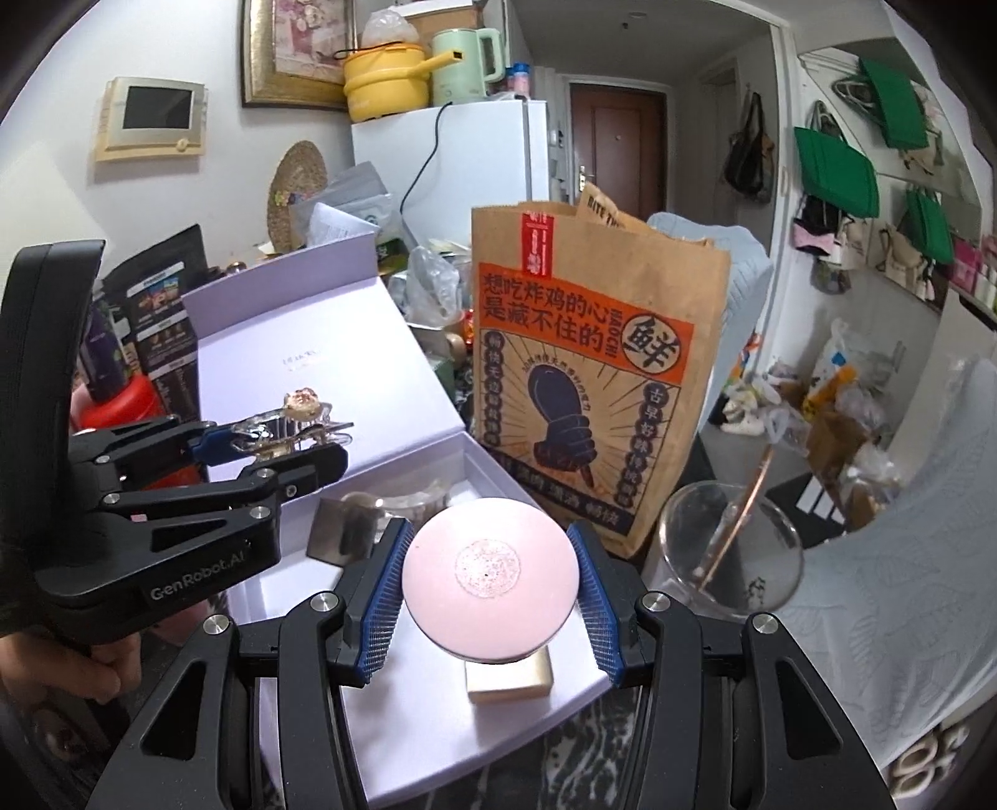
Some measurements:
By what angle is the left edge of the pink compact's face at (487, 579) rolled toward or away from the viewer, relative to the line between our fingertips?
Away by 3 degrees.
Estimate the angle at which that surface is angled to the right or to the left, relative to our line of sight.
Left by 3 degrees.
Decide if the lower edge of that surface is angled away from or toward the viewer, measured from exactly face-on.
Toward.
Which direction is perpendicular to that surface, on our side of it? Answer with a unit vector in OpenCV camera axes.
x=-0.03, y=-0.69, z=-0.72
